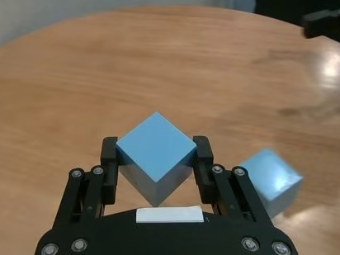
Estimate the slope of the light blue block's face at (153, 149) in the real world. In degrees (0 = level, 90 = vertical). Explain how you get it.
Normal (right, down, forward): x=0.08, y=-0.55, z=-0.83
Up: x=-0.03, y=-0.65, z=-0.76
Result: 10°.
